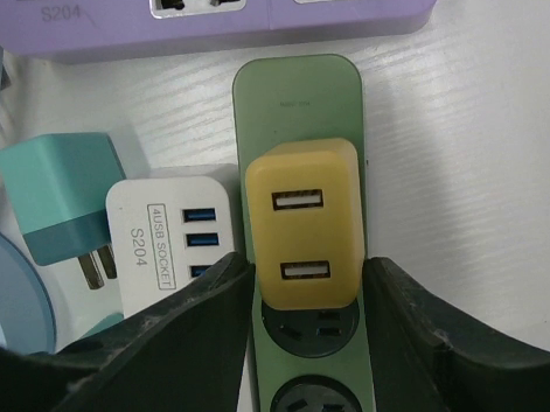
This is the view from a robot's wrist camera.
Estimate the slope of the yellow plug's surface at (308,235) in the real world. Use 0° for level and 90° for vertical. 4°.
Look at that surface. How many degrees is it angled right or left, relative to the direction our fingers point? 4° left.
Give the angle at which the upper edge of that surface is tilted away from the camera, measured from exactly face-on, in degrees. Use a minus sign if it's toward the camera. -17
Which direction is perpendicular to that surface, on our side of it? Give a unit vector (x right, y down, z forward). (-0.14, 0.24, -0.96)
